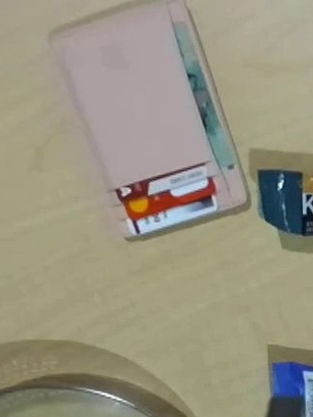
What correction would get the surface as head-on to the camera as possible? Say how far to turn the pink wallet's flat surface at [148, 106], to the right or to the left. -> turn it 20° to the right
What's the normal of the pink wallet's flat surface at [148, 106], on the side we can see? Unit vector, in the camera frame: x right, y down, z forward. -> x=-0.34, y=0.05, z=-0.94
